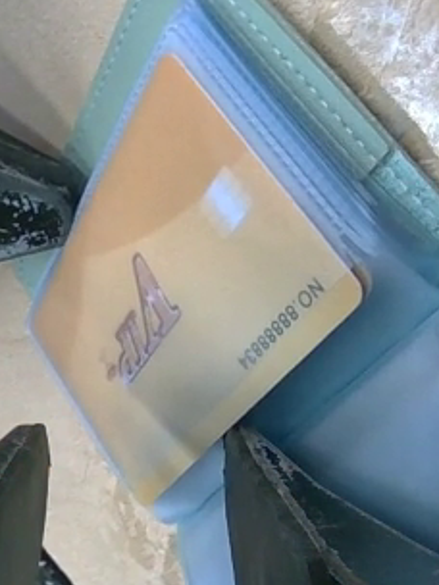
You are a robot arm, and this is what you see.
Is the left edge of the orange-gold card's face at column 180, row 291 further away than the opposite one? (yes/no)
yes
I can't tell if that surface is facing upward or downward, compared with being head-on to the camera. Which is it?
down
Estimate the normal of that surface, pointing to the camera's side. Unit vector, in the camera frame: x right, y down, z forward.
x=-0.68, y=0.18, z=-0.71
